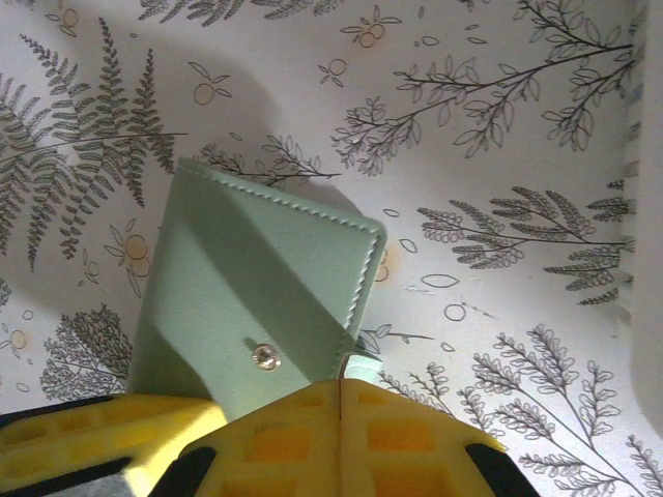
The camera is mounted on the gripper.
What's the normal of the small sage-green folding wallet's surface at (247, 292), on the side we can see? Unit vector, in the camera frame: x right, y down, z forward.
(-0.26, 0.05, -0.97)
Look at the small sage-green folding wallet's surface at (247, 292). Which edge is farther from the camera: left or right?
The left edge
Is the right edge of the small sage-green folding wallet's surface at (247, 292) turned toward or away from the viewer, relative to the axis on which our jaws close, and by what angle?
14° toward the viewer
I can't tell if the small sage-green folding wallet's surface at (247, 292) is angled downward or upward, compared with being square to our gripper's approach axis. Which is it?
Upward
